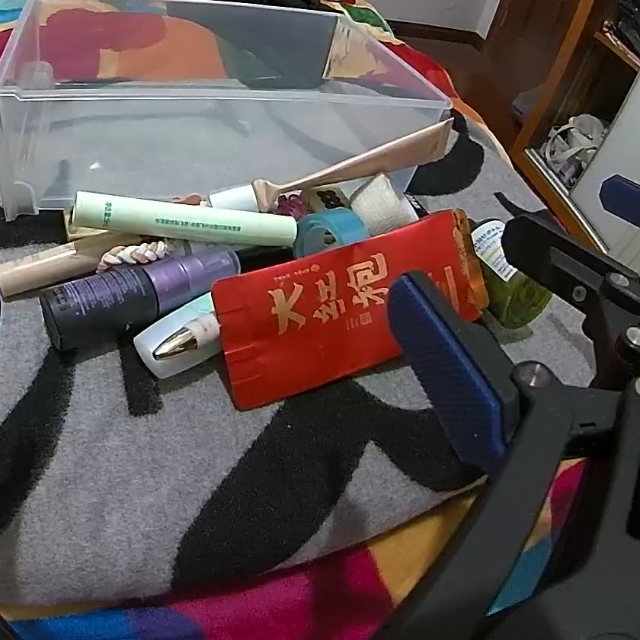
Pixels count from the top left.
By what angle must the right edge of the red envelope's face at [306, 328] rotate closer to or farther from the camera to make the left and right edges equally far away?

turn it closer to the camera by 25 deg

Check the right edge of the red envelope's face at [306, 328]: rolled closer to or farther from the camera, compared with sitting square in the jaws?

farther

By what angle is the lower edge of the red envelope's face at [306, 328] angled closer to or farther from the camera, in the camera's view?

farther by 5 deg

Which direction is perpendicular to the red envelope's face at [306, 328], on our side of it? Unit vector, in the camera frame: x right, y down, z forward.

x=0.44, y=0.06, z=-0.89

